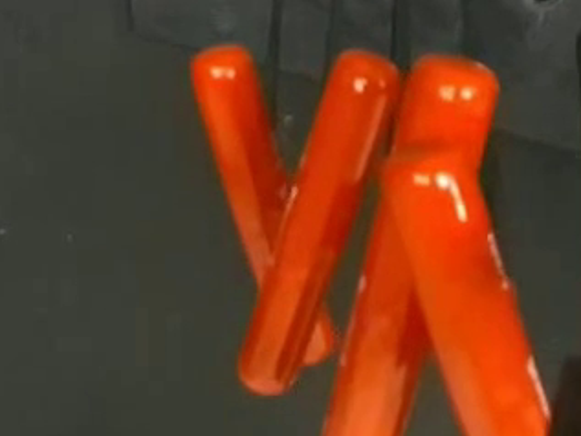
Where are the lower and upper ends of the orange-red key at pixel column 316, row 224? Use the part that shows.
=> column 258, row 391 and column 374, row 55
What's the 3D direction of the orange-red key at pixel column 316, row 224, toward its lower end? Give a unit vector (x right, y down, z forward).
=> (-0.28, 0.83, 0.48)
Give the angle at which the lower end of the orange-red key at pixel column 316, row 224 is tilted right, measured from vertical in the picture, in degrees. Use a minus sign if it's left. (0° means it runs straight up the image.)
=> -19
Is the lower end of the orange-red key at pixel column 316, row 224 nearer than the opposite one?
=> No
